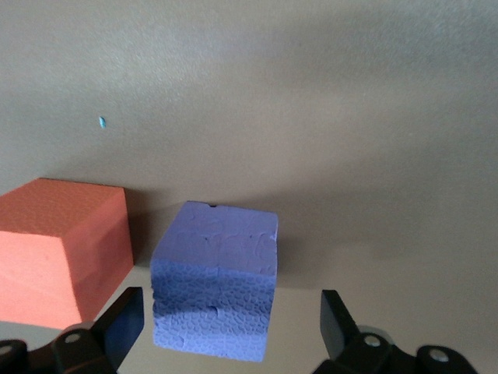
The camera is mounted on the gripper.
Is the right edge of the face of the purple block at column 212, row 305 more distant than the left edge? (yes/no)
no
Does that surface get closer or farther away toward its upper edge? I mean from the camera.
closer
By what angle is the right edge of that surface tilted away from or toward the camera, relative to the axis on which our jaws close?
toward by 6°
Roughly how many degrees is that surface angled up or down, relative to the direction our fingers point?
down by 16°
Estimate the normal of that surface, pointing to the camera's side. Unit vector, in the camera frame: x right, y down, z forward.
(-0.10, 0.35, -0.93)
